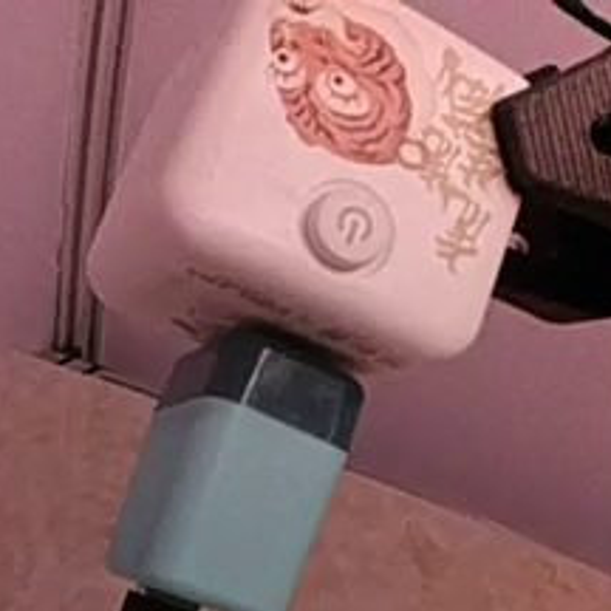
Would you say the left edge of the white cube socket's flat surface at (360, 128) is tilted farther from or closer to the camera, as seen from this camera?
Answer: Closer to the camera
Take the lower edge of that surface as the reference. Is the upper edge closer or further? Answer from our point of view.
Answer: Further
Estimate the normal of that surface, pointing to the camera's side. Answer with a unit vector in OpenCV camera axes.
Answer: [0.37, -0.14, -0.92]
